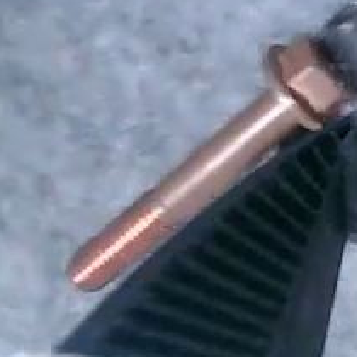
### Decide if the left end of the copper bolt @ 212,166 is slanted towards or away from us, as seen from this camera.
away from us

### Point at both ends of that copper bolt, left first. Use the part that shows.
74,283 and 332,65

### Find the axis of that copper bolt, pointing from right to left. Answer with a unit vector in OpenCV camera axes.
[-0.61, 0.54, 0.58]

